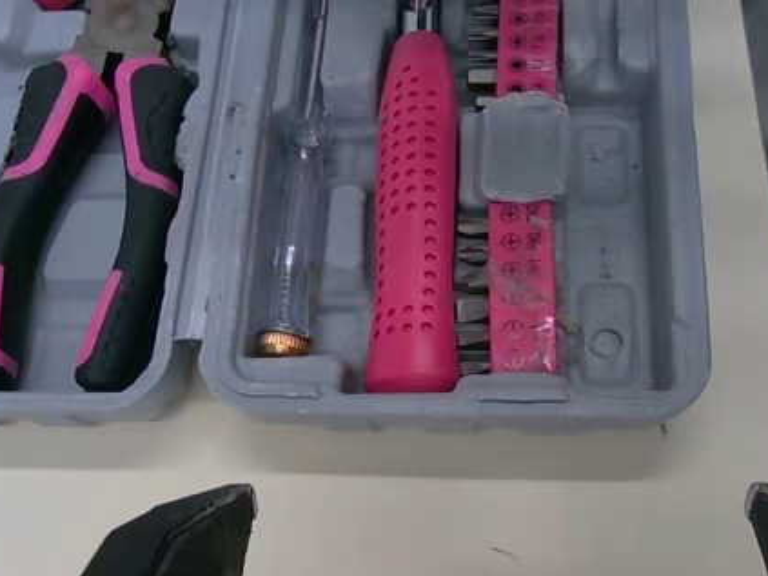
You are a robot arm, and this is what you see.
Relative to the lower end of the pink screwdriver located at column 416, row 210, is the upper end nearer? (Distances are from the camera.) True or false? false
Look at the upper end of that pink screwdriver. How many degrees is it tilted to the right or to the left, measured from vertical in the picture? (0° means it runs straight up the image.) 2° to the right
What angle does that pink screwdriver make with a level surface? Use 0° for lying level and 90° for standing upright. 0°
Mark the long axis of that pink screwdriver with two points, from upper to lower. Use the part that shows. column 422, row 0 and column 410, row 392
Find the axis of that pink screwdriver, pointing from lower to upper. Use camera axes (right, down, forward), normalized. x=0.05, y=-0.88, z=0.47
